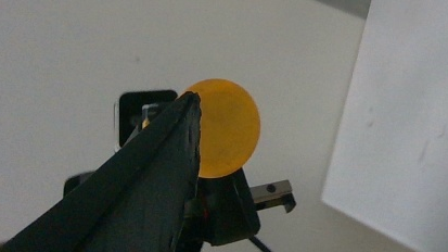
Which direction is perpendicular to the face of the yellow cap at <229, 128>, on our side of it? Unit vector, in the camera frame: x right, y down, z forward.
x=0.27, y=-0.06, z=-0.96
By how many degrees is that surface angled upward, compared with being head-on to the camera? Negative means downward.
4
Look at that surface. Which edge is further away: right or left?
The right edge
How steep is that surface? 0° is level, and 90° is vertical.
81°
